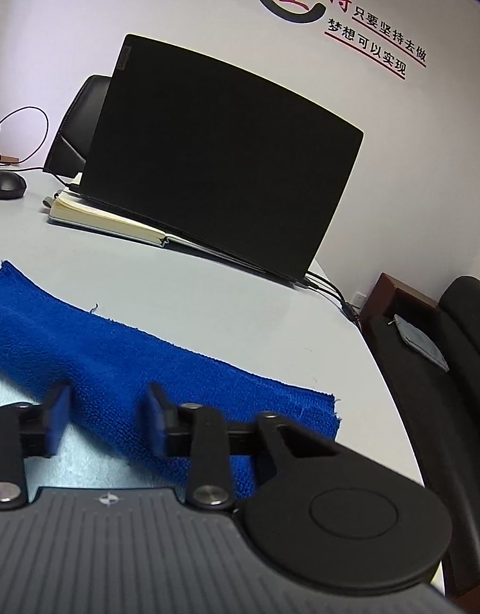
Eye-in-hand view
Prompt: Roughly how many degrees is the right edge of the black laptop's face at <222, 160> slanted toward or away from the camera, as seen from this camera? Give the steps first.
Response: Normal (right, down, forward): (0.10, 0.45, -0.88)
Result: 5° away from the camera

